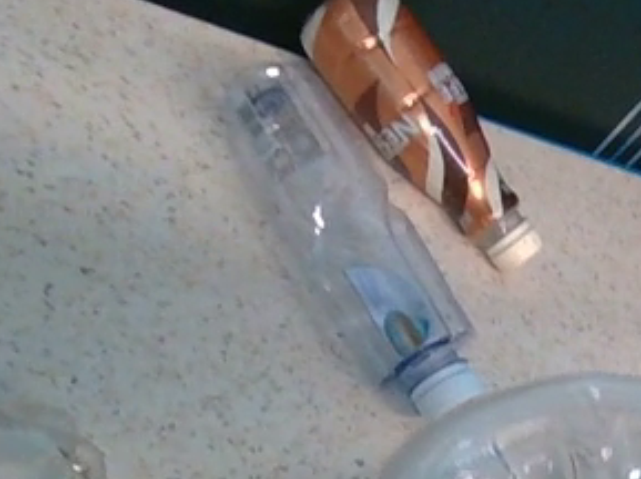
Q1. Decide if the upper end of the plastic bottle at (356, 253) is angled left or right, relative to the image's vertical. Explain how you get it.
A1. Ends: upper (255, 69); lower (444, 413)
Result: Left.

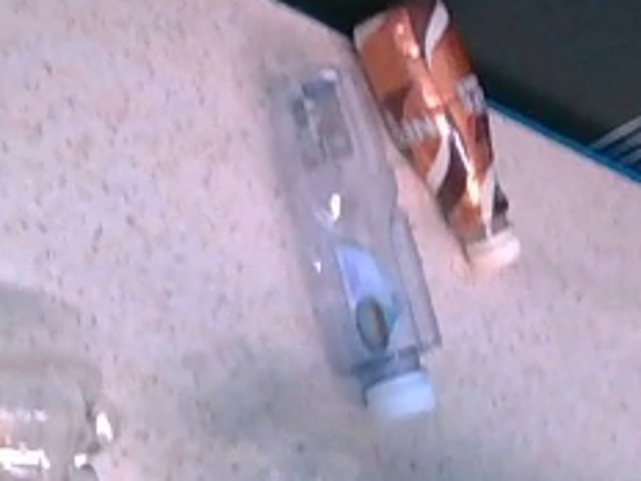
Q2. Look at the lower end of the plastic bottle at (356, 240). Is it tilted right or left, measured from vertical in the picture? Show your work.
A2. Ends: lower (401, 420); upper (314, 68)
Result: Right.

